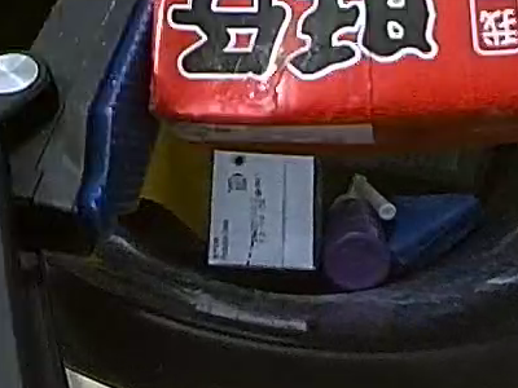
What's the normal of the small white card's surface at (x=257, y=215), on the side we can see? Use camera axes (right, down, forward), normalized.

(-0.07, -0.12, -0.99)

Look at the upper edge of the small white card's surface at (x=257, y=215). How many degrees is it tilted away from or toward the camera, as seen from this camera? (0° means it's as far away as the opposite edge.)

5 degrees away

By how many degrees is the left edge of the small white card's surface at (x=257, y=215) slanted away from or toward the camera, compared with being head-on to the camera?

4 degrees away

